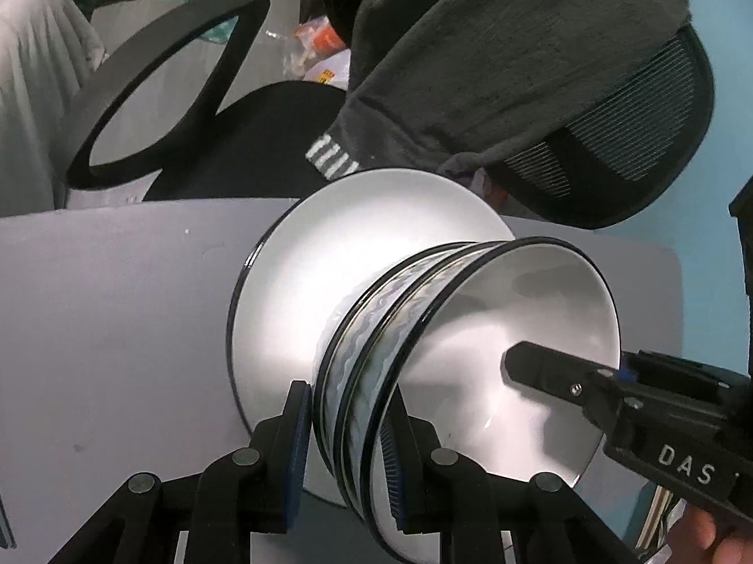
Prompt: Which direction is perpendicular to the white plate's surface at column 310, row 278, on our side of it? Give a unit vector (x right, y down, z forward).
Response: x=0.43, y=0.05, z=-0.90

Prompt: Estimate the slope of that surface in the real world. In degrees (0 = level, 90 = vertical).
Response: 7 deg

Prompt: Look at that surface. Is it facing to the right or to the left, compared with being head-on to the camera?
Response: right

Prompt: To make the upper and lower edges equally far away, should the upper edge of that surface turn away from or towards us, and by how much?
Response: turn it away from us by 2 deg

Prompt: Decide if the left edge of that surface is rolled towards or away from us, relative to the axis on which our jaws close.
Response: towards

